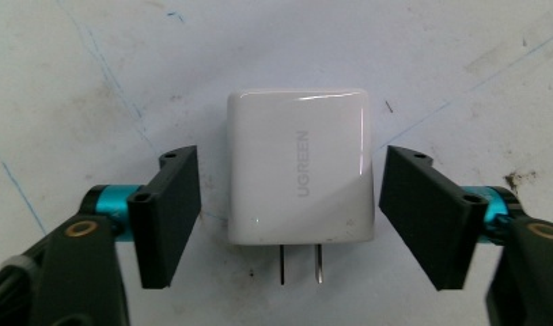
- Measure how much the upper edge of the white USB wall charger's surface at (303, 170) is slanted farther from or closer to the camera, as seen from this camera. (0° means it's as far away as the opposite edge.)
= 0 degrees
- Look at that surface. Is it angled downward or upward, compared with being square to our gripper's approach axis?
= upward
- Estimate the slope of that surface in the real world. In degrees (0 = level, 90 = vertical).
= 3 degrees
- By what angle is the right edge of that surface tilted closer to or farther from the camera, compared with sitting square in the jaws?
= 0 degrees
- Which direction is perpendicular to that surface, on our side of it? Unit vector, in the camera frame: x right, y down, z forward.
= x=0.04, y=-0.03, z=-1.00
